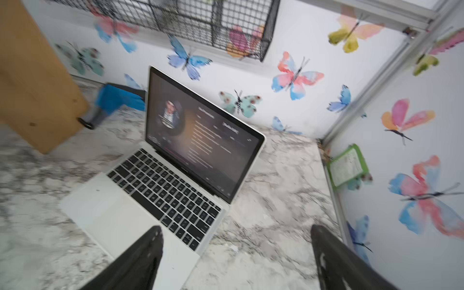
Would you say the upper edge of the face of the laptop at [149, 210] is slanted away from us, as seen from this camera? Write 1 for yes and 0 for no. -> 1
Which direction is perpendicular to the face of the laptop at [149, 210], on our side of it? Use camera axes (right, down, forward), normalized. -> x=0.19, y=-0.62, z=-0.76
